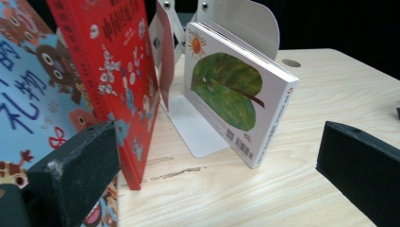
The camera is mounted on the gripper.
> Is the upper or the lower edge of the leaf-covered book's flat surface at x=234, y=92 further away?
lower
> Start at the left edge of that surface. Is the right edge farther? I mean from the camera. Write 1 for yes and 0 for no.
0
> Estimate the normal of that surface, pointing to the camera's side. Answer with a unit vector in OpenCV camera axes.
x=-0.83, y=0.30, z=-0.48
